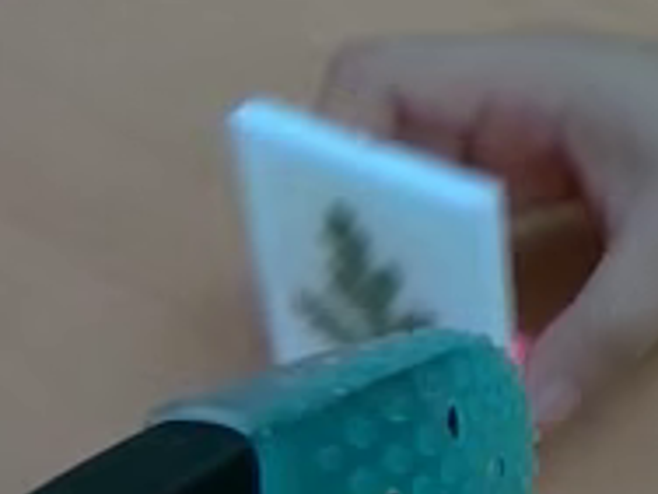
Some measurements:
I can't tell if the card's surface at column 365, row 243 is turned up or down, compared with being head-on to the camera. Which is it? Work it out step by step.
Normal (right, down, forward): x=-0.60, y=0.53, z=-0.60
Result: down
